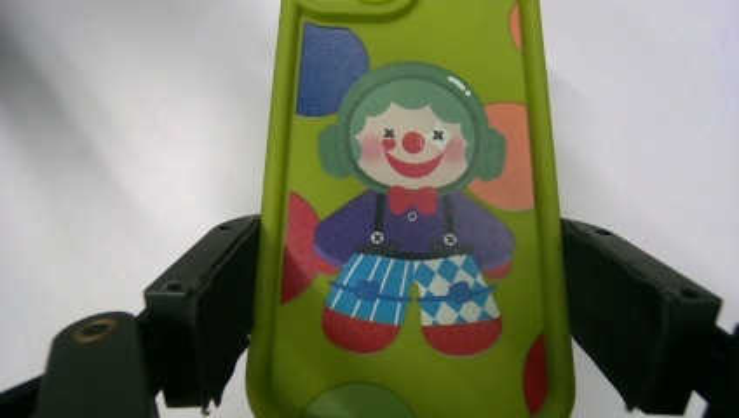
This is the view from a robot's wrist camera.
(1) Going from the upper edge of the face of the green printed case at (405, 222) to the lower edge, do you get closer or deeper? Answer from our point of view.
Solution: closer
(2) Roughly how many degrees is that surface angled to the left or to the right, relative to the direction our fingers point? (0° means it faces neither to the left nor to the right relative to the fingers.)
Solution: 0 degrees
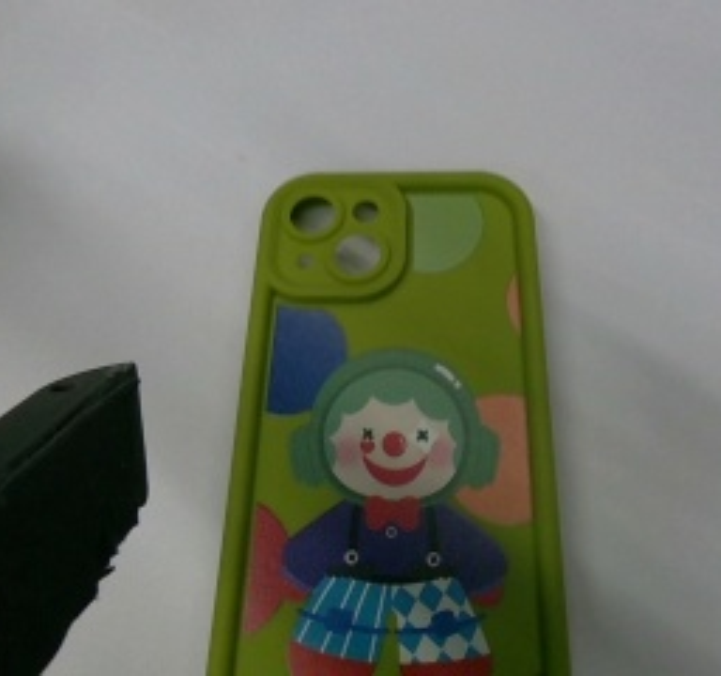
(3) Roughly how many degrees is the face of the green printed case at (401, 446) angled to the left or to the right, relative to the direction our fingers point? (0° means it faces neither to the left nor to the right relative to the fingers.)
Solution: 6 degrees left
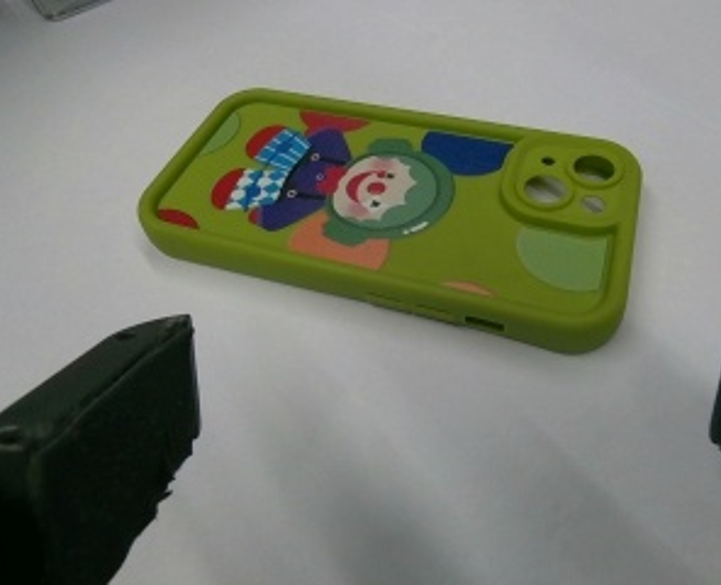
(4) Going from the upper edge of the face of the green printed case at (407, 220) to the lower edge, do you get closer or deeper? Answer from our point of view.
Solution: closer
